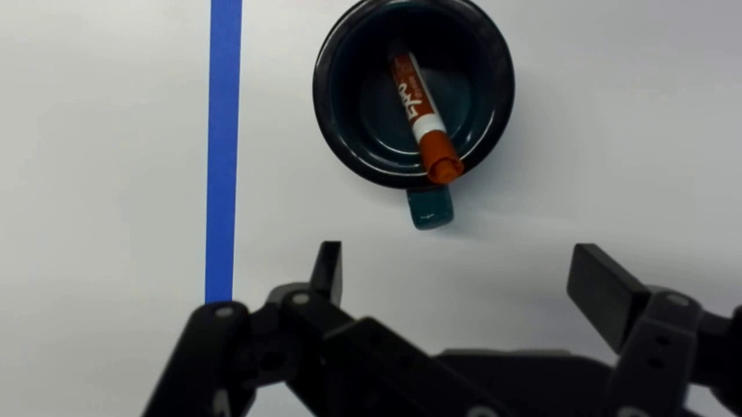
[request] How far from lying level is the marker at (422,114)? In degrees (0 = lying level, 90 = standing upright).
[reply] 47 degrees
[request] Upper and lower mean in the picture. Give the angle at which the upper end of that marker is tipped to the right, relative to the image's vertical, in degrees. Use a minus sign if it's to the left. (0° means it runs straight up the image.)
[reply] -21
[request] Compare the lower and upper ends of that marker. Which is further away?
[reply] upper
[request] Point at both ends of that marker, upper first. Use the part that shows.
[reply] (394,41) and (449,182)
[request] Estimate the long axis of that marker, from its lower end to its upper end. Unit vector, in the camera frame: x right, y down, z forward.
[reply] [-0.17, -0.77, 0.62]
